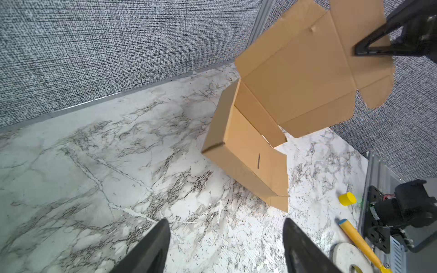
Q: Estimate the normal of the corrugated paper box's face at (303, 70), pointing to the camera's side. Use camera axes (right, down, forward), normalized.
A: (-0.20, 0.71, -0.68)
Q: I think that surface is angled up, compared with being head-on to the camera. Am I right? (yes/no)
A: No.
